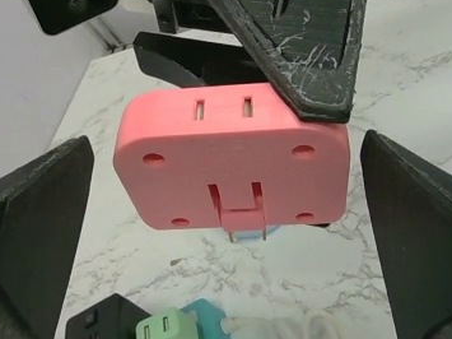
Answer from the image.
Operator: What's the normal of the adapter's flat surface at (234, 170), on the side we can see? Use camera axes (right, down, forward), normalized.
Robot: (-0.02, 0.81, -0.59)
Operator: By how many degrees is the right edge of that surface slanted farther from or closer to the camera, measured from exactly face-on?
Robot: Closer to the camera by 1°
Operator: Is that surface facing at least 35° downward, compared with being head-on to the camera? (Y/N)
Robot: Y
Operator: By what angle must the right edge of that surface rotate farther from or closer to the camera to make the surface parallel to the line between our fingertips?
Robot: Turn it farther from the camera by 1°
